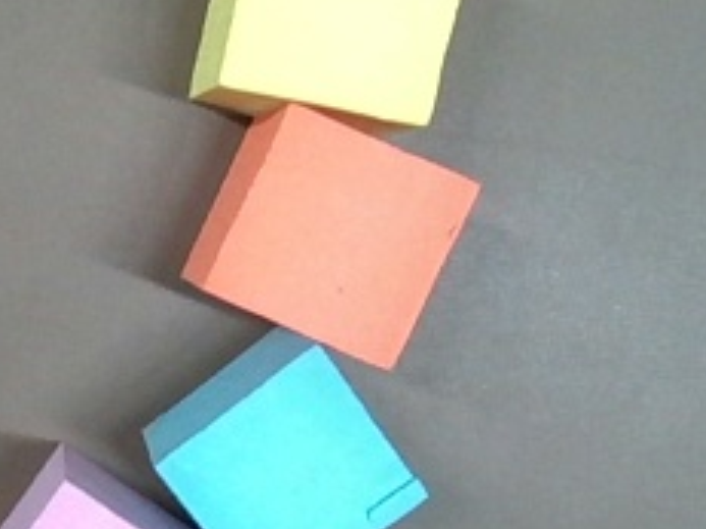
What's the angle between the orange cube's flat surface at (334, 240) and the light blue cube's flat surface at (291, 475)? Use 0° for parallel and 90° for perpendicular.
0°
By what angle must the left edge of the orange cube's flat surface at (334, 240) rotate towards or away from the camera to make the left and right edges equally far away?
Turn it 13° away from the camera
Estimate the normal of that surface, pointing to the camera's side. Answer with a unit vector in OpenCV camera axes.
(0.23, 0.06, -0.97)
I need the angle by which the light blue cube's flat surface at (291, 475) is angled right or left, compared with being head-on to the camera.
11° right
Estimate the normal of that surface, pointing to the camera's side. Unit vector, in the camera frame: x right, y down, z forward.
(0.24, 0.06, -0.97)
